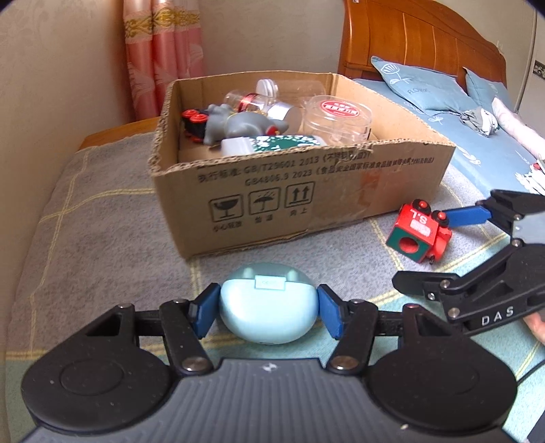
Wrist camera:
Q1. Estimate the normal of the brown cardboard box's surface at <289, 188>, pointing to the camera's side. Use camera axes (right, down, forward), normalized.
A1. x=0.31, y=0.68, z=-0.66

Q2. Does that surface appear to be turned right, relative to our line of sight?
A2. Yes.

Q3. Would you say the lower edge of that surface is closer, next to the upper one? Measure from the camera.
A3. No.

